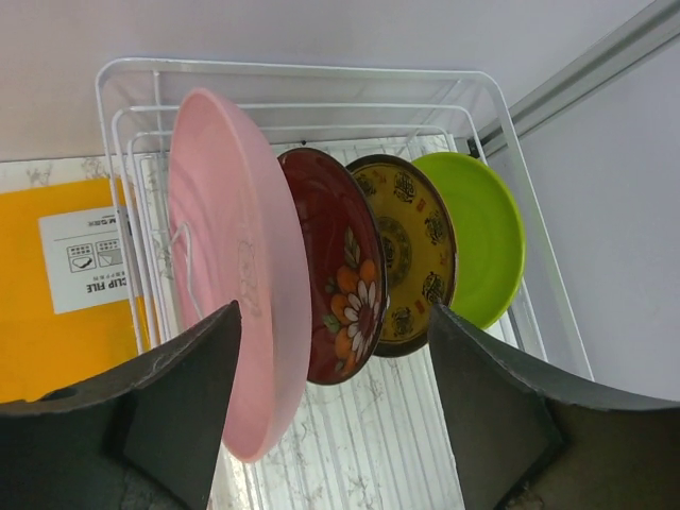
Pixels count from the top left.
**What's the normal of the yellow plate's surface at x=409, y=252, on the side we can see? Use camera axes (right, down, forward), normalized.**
x=-0.77, y=0.06, z=-0.63

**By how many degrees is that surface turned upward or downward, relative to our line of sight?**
4 degrees down.

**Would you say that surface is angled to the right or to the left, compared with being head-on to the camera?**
Left.

